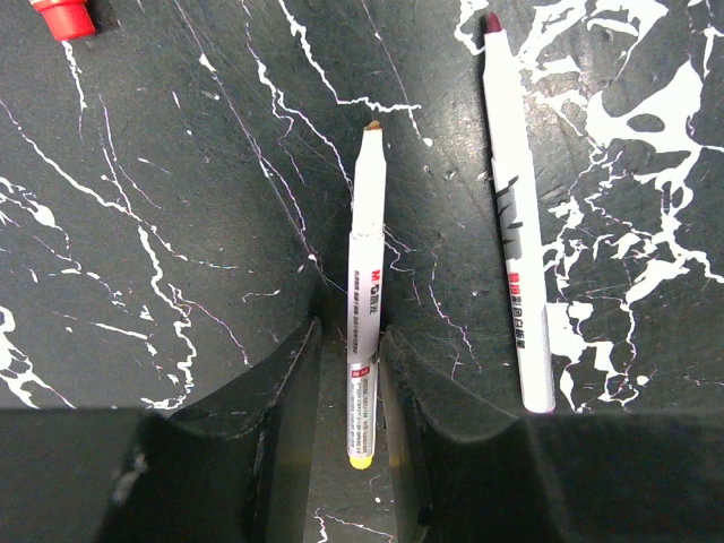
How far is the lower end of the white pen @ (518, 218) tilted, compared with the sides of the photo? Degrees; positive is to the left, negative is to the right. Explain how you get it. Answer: Ends: lower (540, 412); upper (493, 12)
Result: -7
